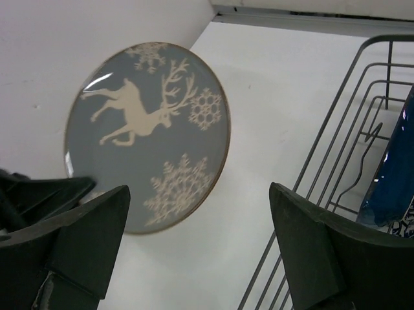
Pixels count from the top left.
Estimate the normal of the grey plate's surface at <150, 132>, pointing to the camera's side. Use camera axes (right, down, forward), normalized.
[-0.51, -0.06, -0.86]
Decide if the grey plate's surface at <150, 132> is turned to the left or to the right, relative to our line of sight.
Left.
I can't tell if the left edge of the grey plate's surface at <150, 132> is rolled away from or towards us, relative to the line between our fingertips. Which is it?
Away.
